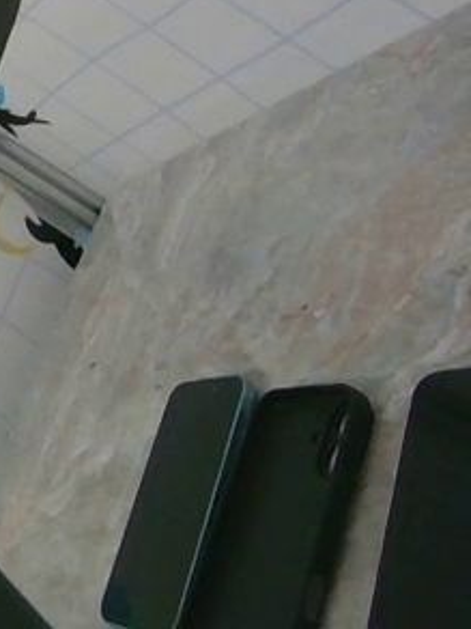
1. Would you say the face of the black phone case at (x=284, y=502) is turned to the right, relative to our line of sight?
No.
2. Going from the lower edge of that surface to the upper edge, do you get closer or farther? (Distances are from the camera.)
Farther.
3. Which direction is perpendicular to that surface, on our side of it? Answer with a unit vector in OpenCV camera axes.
(-0.74, -0.48, -0.46)
